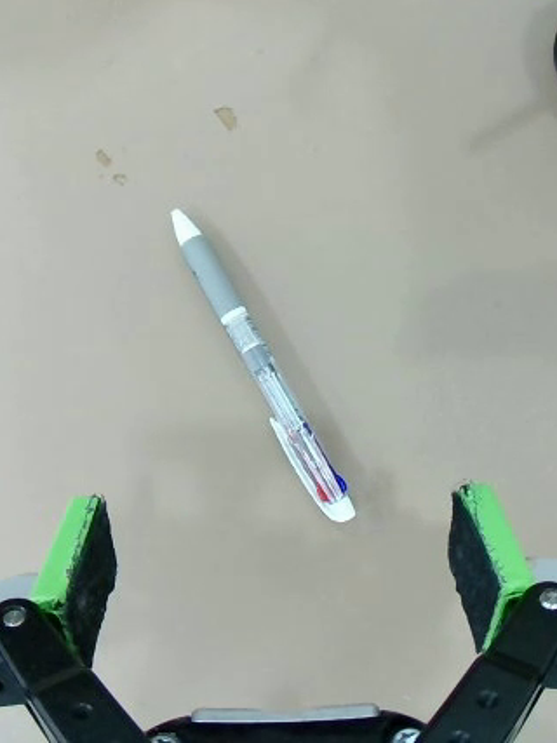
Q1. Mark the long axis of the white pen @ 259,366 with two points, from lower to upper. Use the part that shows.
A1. 344,523 and 175,209

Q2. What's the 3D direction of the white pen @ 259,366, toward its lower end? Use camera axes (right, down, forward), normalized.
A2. x=0.47, y=0.88, z=-0.07

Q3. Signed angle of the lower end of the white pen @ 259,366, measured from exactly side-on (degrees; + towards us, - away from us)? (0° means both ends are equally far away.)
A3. 6

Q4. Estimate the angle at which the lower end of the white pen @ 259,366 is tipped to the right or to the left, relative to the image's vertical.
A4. to the right by 28°

